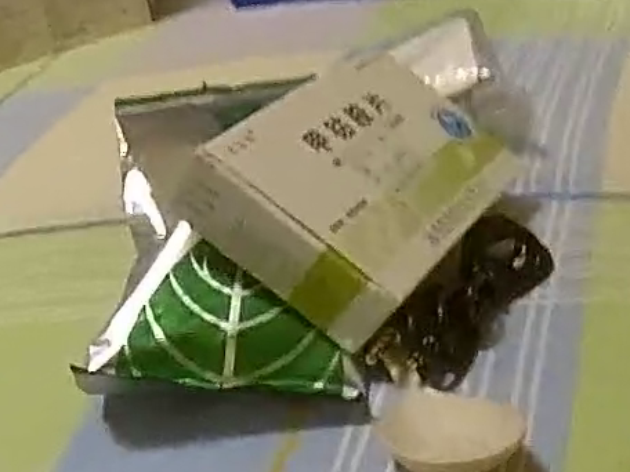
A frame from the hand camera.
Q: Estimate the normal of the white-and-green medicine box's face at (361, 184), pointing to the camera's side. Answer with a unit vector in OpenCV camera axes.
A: [0.47, -0.66, -0.58]
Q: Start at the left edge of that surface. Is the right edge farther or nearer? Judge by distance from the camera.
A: farther
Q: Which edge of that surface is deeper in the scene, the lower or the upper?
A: the upper edge
